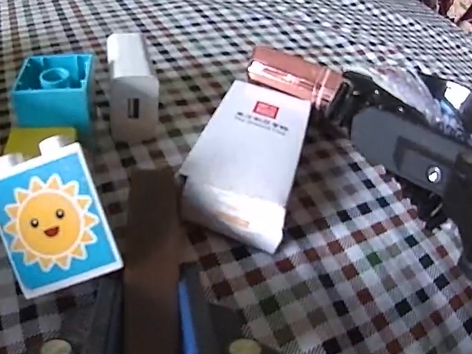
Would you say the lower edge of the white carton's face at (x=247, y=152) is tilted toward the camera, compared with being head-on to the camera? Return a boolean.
True
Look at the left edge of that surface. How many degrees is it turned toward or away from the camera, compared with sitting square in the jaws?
2° toward the camera
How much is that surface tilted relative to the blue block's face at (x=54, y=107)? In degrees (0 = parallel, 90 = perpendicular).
85°
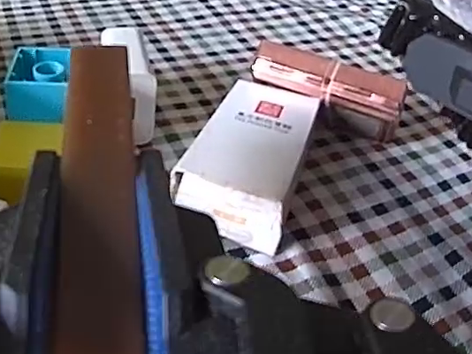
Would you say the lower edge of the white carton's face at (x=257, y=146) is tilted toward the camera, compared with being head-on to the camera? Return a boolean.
True
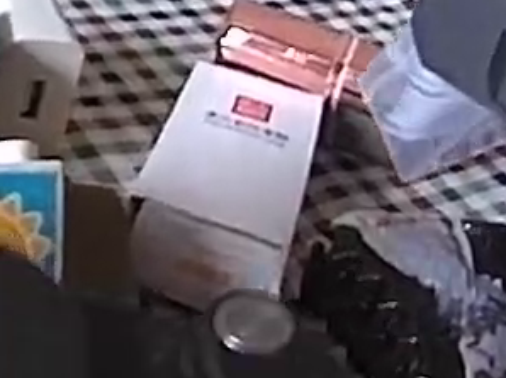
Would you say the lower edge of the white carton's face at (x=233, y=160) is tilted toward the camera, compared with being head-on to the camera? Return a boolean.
True
